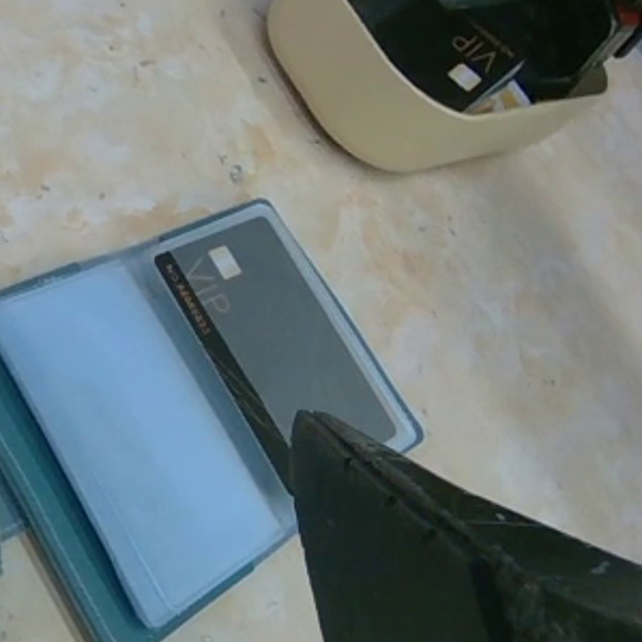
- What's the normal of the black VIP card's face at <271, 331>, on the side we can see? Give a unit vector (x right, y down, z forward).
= [0.61, -0.41, -0.68]
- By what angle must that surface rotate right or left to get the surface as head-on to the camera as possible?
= Turn it left by 39°.
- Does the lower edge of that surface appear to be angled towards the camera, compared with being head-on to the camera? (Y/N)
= Y
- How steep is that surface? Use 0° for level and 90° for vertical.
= 6°.
